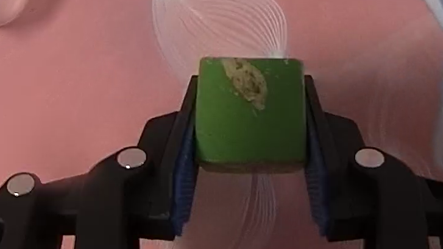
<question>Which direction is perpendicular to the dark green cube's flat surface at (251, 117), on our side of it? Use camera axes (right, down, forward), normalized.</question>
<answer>x=-0.07, y=-0.19, z=-0.98</answer>
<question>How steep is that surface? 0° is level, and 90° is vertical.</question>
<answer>9 degrees</answer>
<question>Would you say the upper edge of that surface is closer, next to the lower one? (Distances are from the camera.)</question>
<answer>No</answer>
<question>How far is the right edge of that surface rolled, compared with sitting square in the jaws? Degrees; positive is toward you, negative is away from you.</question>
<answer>0</answer>
